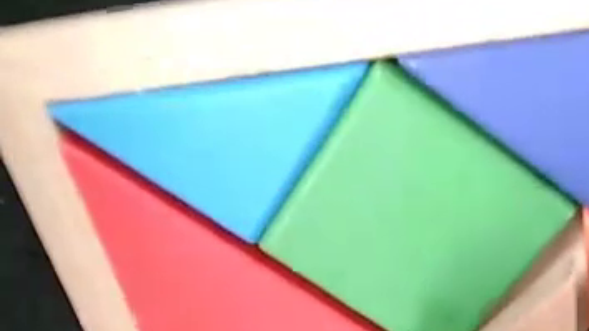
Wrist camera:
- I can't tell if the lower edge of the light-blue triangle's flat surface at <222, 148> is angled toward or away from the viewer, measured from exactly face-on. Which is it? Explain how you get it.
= Normal (right, down, forward): [-0.28, 0.36, -0.89]
Result: away
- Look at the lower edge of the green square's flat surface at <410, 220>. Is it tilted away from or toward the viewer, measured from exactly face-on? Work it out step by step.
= Normal (right, down, forward): [-0.29, 0.35, -0.89]
Result: away
